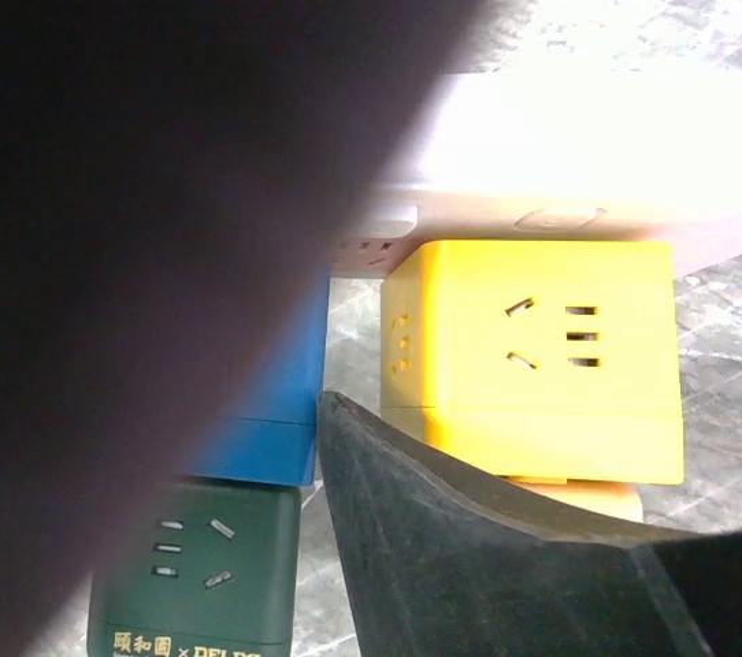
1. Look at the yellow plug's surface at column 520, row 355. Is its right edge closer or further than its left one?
Further
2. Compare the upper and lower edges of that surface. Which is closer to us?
Lower
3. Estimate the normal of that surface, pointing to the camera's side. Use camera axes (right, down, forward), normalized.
(0.18, -0.19, -0.97)
